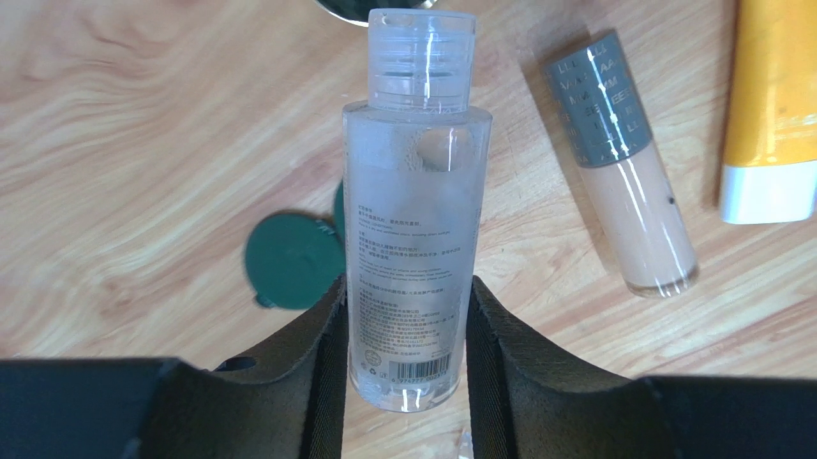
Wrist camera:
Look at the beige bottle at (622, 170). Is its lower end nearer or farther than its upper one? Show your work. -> Ends: lower (668, 296); upper (576, 45)
Axis, upper to lower (right, down, forward): x=0.48, y=0.82, z=0.30
Result: Farther
